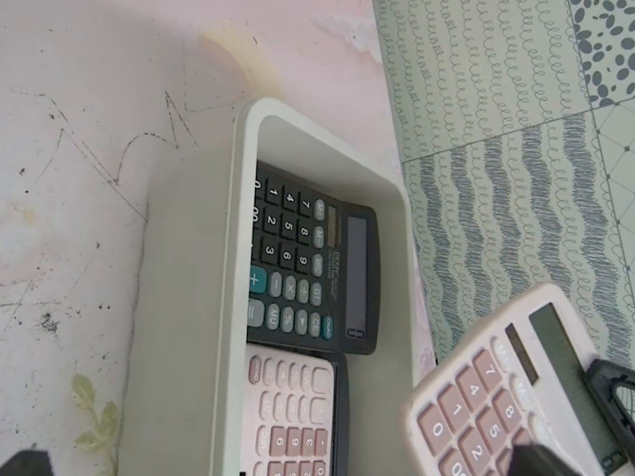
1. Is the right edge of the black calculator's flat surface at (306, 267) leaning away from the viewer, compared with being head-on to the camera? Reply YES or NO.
YES
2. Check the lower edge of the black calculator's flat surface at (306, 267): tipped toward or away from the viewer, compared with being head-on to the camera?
toward
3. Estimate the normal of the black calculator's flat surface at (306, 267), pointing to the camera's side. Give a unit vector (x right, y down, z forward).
(0.72, -0.16, -0.68)
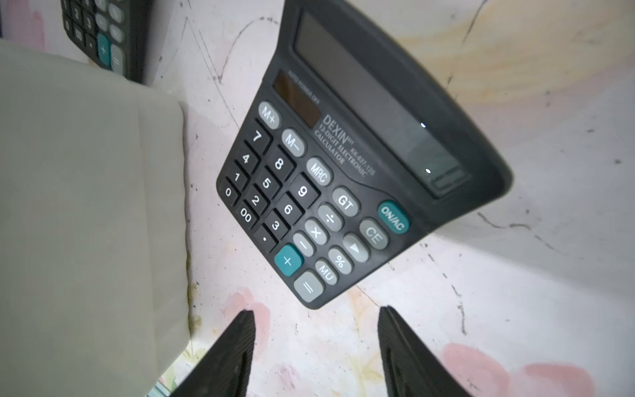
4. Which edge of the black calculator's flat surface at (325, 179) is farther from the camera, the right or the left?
left
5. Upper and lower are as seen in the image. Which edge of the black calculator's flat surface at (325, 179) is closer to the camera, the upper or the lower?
upper
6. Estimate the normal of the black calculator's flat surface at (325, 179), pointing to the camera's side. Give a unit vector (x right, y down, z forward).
(-0.47, 0.29, -0.84)
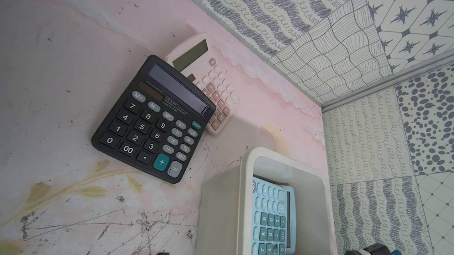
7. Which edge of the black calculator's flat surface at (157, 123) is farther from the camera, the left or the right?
right
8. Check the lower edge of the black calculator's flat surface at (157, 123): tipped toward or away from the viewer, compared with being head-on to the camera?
toward
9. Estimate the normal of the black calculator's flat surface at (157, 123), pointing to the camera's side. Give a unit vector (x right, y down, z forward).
(0.57, -0.20, -0.80)
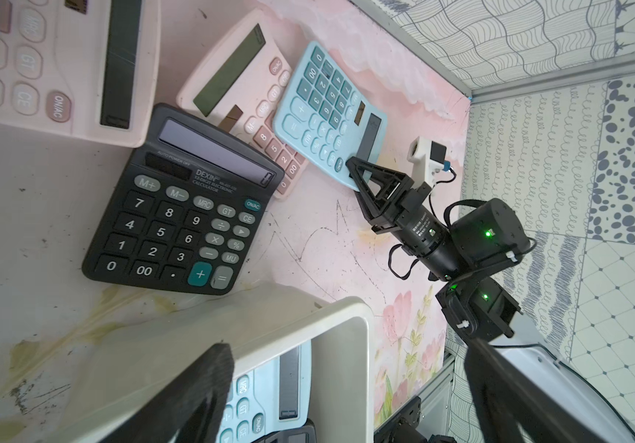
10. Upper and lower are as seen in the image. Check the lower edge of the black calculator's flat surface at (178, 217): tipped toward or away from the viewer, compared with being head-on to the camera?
away
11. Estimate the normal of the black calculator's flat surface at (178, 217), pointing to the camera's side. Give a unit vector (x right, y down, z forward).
(0.56, 0.26, -0.79)
